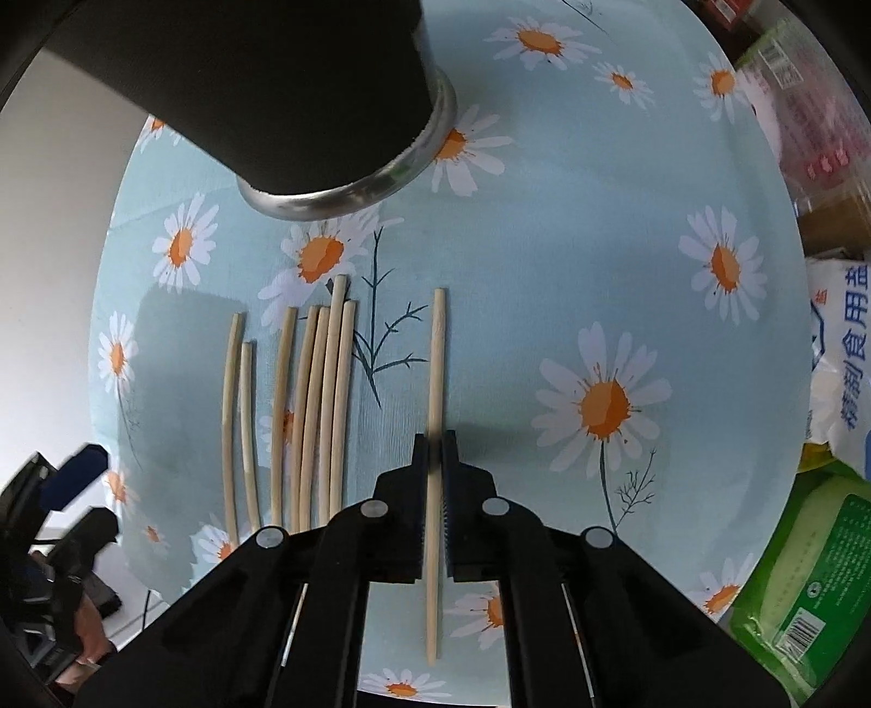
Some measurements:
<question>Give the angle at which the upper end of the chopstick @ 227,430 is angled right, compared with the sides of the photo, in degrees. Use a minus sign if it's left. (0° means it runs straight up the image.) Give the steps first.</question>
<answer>Ends: upper 238,312; lower 234,548
Result: 1</answer>
